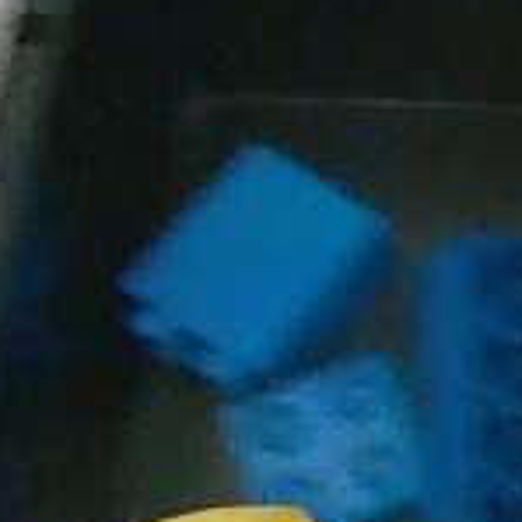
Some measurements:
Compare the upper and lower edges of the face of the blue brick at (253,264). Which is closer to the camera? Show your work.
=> Normal (right, down, forward): (-0.17, -0.32, -0.93)
Result: lower
